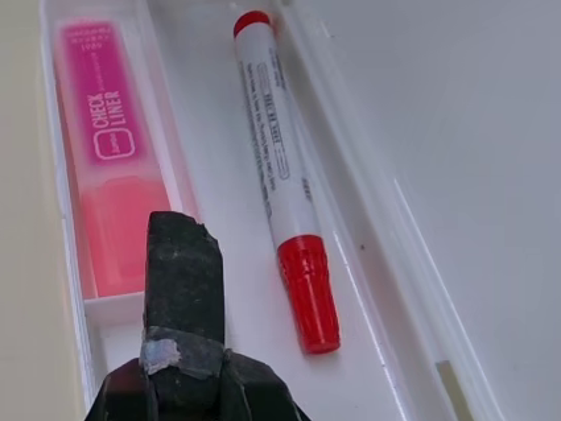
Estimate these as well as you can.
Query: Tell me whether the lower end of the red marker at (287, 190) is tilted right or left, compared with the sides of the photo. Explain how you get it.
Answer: Ends: lower (324, 353); upper (245, 13)
Result: Right
